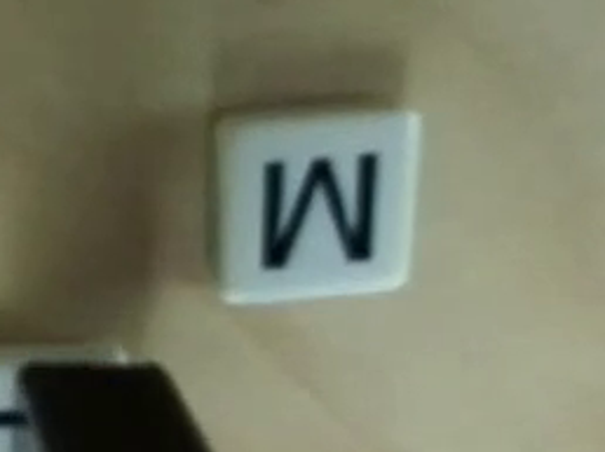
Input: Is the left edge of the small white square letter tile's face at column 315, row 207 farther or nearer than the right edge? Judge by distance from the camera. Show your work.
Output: Normal (right, down, forward): x=0.24, y=0.40, z=-0.89
Result: Nearer.
